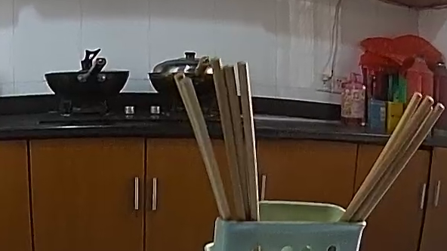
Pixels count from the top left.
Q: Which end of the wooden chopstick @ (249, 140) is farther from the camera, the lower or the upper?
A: the lower end
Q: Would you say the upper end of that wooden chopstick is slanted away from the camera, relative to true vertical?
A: no
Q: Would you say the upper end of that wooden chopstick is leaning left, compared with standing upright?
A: yes
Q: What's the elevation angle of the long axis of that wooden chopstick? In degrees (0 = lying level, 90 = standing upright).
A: 67°
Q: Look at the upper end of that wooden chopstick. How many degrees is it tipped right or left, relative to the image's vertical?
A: 5° left
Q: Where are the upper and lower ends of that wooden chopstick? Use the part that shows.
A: (241, 61) and (255, 219)
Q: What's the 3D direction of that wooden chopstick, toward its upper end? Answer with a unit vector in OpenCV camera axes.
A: (-0.10, -0.91, -0.41)
